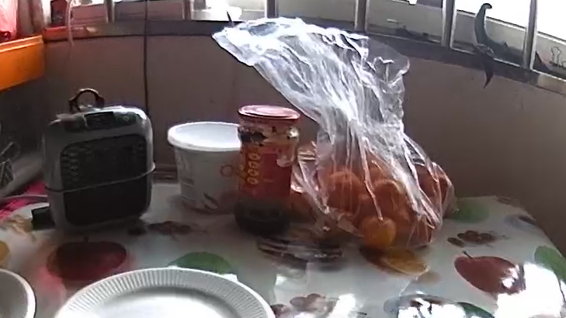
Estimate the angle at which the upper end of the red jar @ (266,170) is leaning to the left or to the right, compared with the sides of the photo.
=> Right by 4°
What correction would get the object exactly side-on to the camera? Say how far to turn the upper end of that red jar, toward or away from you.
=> Turn it away from me by 19°
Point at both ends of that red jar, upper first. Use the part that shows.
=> (270,105) and (261,235)
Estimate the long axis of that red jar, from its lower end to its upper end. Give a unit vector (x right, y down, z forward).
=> x=0.09, y=-0.95, z=-0.30
